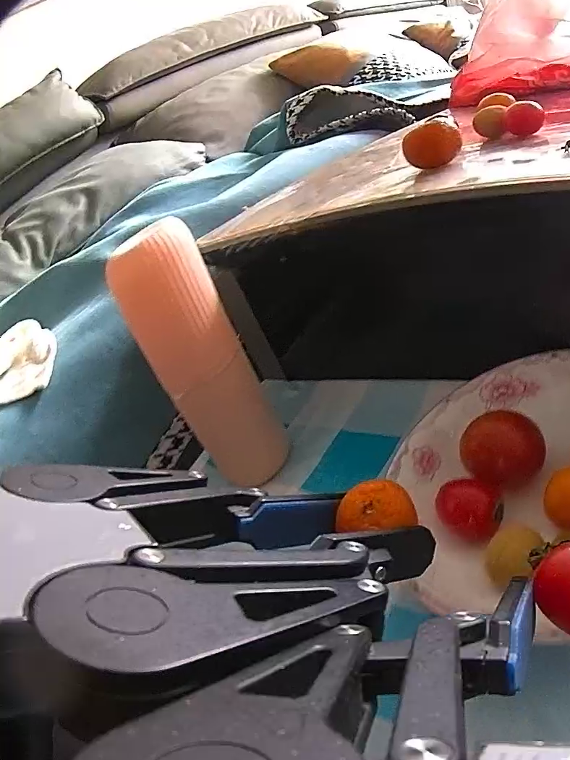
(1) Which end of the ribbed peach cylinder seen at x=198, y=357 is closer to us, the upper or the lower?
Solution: upper
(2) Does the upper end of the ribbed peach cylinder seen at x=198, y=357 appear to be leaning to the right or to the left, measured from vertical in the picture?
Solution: left
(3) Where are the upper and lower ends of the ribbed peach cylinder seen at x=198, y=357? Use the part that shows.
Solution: x=144, y=228 and x=265, y=481
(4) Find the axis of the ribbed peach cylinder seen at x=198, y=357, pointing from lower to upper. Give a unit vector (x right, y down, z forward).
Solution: [-0.38, -0.80, -0.47]
